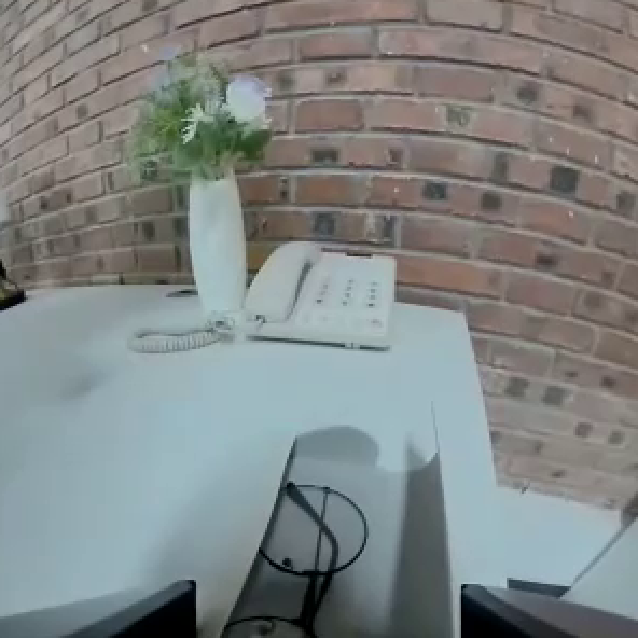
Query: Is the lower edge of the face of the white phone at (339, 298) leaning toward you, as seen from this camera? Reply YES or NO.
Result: YES
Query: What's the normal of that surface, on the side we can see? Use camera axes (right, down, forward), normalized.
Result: [0.00, -0.83, -0.56]
